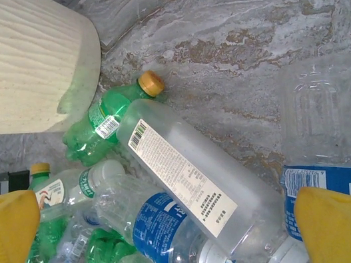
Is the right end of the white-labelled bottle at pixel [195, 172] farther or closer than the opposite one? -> closer
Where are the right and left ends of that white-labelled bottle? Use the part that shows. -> [276, 249] and [128, 107]
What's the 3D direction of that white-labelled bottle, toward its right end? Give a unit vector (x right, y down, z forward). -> (0.64, 0.57, -0.51)
